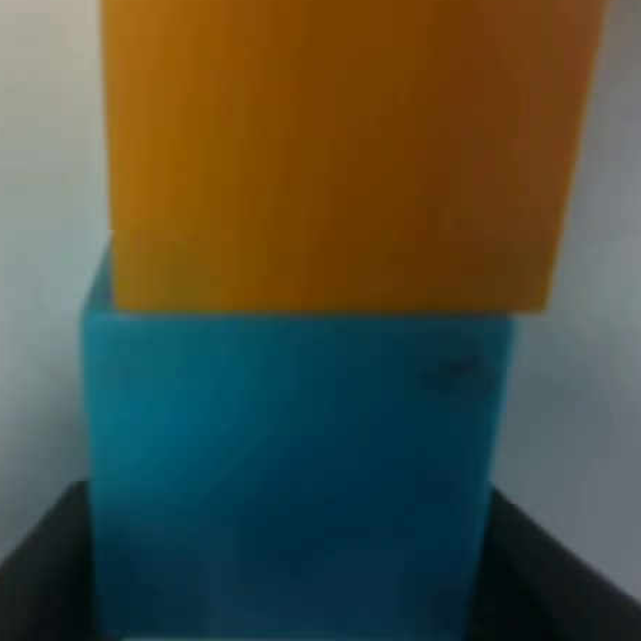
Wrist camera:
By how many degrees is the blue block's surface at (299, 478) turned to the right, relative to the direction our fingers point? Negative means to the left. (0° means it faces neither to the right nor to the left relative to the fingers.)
-1

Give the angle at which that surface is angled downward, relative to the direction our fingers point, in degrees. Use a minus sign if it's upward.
1

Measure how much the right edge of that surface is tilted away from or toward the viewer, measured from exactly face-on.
away from the viewer by 5 degrees

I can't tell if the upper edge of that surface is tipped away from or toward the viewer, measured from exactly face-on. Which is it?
toward the viewer

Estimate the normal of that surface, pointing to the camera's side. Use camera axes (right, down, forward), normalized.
x=0.10, y=0.42, z=-0.90

